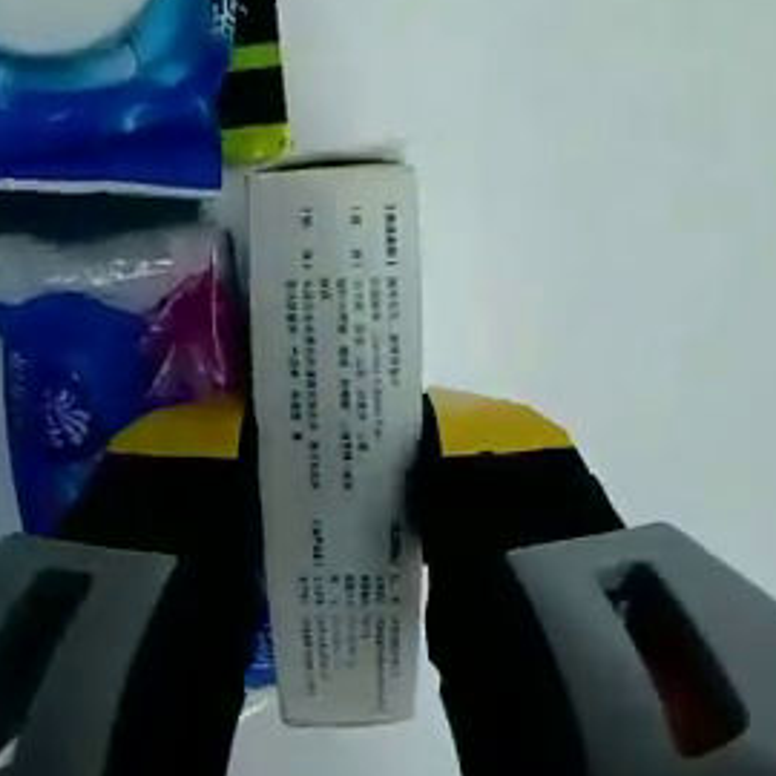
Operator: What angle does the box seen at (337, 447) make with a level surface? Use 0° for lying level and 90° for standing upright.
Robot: 9 degrees.
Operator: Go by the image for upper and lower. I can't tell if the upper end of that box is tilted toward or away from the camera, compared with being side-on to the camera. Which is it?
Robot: Toward.
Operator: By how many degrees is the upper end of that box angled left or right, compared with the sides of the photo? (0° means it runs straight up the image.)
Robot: 2 degrees left.
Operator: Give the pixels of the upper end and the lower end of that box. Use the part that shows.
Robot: (328, 161) and (347, 724)
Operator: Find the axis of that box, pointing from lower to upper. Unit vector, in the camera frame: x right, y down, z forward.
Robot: (-0.04, -0.99, -0.10)
